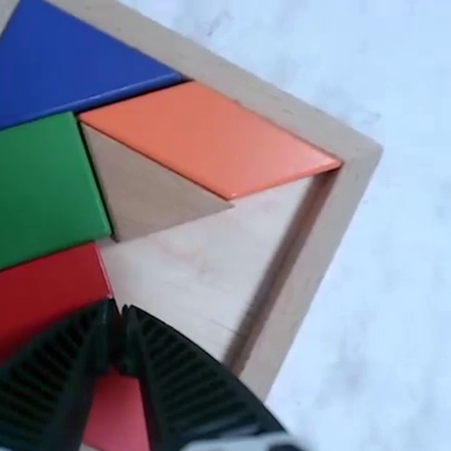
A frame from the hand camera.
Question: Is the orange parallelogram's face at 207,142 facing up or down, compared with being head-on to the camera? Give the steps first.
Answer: Normal (right, down, forward): (0.30, -0.09, -0.95)
Result: Up.

